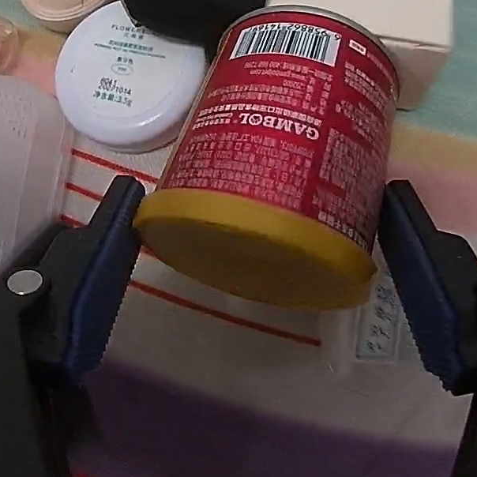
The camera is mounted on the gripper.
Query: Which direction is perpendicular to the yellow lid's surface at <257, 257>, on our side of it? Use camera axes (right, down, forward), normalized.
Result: x=-0.28, y=0.89, z=-0.36
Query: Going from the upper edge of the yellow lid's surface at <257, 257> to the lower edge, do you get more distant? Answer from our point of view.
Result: Yes
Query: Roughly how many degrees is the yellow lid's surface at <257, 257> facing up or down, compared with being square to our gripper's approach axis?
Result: 32° down
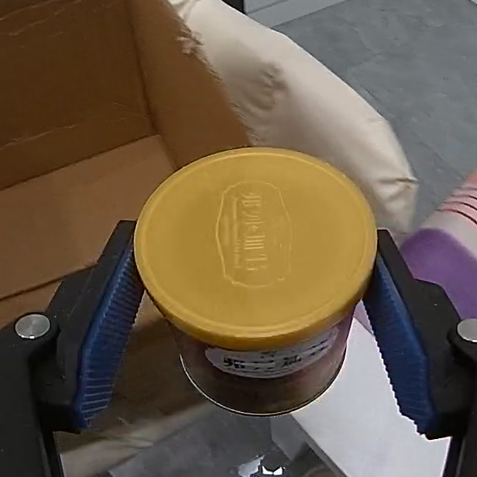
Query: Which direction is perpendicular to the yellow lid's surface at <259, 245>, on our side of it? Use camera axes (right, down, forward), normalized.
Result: x=-0.02, y=-0.59, z=-0.81
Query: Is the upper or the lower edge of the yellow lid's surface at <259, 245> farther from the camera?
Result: Upper
